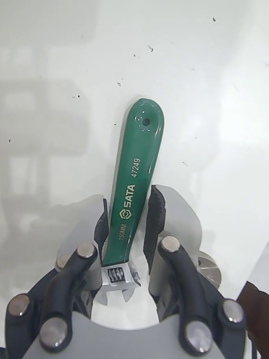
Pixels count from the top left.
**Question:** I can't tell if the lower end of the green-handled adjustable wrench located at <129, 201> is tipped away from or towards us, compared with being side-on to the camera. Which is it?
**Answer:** away

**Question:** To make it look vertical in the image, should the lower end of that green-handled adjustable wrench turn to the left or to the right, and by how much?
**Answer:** turn it 11 deg right

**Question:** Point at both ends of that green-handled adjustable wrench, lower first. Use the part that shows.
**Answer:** <109, 304> and <148, 99>

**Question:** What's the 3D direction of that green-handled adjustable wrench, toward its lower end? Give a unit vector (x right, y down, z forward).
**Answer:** (-0.18, 0.94, 0.30)

